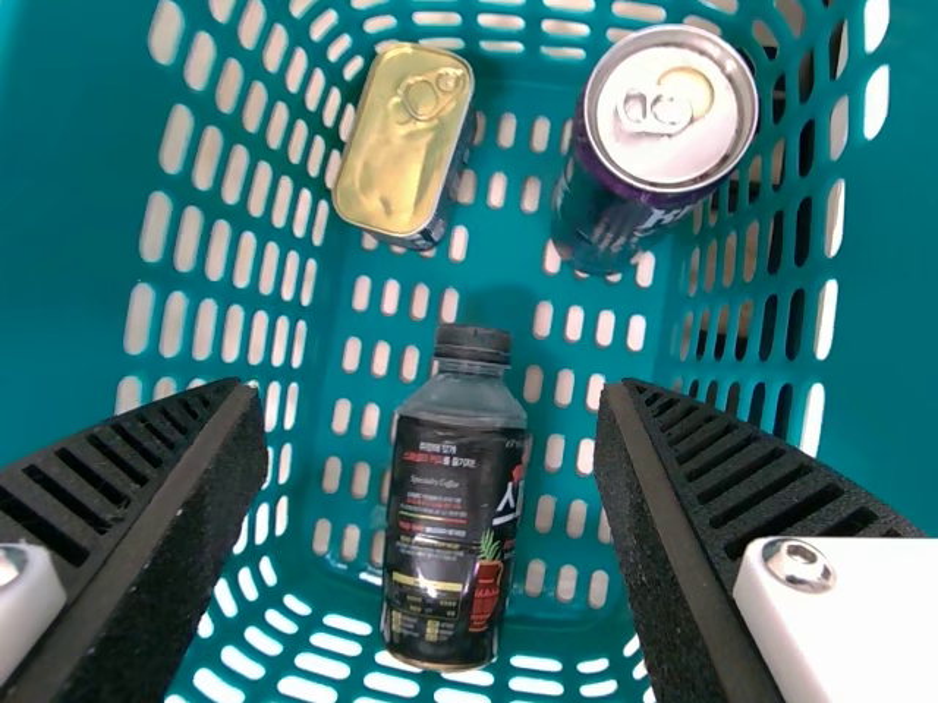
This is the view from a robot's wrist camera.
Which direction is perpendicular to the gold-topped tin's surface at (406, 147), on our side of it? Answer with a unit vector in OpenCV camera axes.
(-0.07, -0.05, -1.00)
